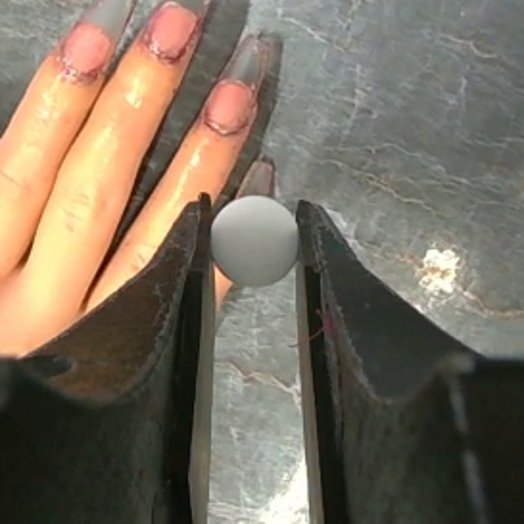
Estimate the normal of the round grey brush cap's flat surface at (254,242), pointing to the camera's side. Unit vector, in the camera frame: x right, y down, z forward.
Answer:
x=-0.07, y=0.00, z=-1.00
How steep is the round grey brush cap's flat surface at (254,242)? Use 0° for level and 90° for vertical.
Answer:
28°
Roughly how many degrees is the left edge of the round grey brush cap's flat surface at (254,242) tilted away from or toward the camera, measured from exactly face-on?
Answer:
4° away
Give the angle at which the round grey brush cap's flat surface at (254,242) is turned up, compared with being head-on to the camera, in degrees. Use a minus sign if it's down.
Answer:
2
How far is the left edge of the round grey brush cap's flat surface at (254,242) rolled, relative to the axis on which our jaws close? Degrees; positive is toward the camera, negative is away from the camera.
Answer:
-3
